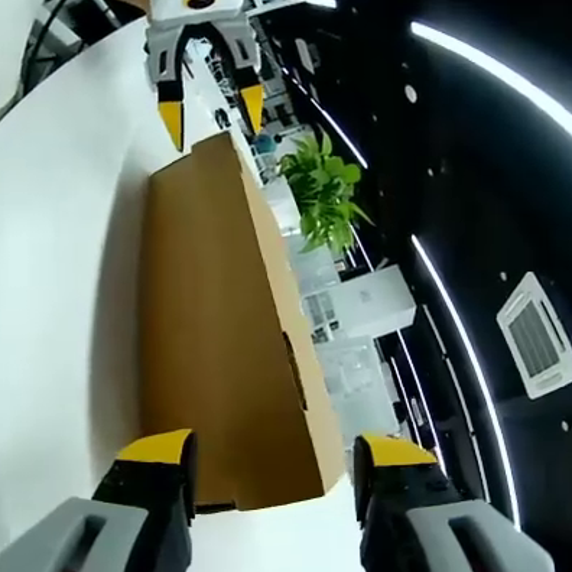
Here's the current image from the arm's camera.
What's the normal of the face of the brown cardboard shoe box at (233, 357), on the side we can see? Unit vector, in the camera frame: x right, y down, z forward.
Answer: [-0.32, -0.45, -0.83]
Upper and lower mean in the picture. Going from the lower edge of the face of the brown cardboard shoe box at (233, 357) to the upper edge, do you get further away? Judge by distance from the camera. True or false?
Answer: true
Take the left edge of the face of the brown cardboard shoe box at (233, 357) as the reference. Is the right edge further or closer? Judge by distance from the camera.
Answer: closer
